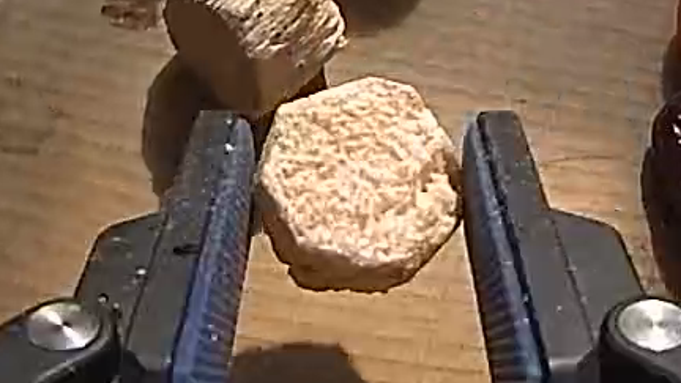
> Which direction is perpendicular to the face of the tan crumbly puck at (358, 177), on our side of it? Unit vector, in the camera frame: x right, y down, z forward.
x=0.15, y=-0.39, z=-0.91
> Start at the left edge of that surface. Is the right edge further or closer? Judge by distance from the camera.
Further.
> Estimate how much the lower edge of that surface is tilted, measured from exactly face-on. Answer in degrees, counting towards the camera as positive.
24
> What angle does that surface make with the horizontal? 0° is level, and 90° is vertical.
3 degrees.
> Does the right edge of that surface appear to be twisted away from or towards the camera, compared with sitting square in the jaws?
Away.
